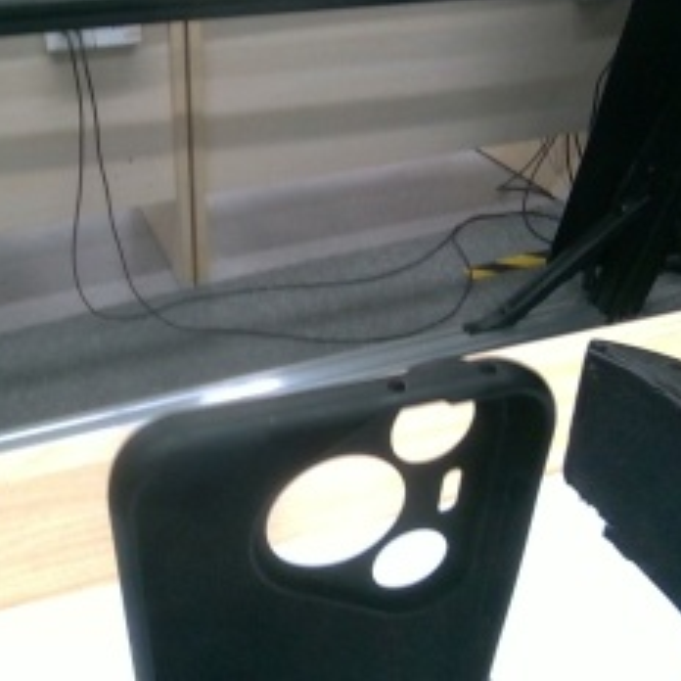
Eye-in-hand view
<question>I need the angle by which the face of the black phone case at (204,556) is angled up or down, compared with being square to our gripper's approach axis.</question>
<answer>8 degrees down</answer>
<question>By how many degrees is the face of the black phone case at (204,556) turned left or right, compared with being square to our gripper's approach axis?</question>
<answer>14 degrees right</answer>
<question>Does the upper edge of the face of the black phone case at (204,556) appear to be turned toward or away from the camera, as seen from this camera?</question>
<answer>toward</answer>
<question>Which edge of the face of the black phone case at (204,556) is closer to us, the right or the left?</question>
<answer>left</answer>
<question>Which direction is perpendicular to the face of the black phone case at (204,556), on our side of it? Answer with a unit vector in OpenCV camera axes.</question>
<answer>x=0.40, y=0.45, z=-0.79</answer>
